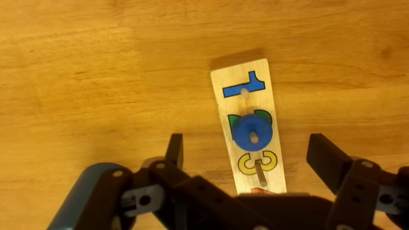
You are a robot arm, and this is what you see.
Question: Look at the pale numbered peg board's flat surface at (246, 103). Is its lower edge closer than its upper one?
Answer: nope

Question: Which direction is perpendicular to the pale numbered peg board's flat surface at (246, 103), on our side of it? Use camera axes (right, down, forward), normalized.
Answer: (-0.02, 0.32, -0.95)

